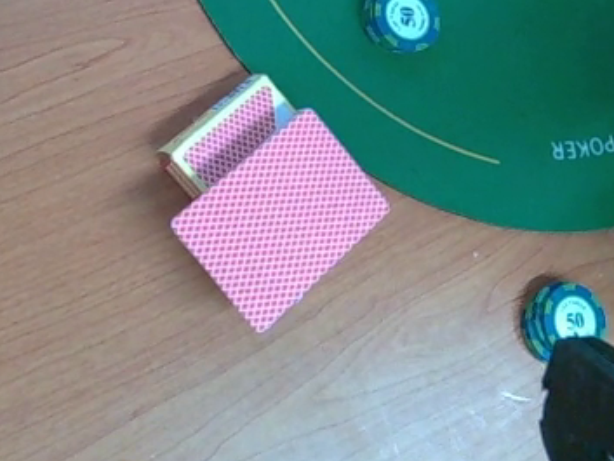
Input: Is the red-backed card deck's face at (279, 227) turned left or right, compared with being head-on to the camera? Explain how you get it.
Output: Normal (right, down, forward): [0.41, -0.05, -0.91]
Result: right
